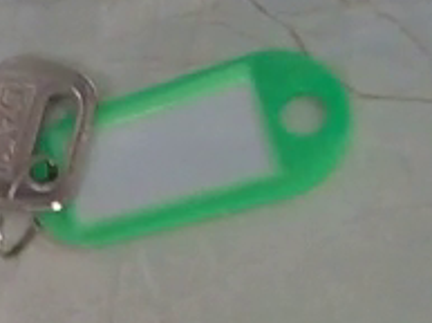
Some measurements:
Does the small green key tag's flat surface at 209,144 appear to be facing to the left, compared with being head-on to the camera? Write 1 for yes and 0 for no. 1
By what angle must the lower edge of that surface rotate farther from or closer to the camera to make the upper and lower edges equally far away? Turn it farther from the camera by 8 degrees
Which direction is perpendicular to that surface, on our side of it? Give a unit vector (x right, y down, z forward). (-0.15, -0.13, -0.98)
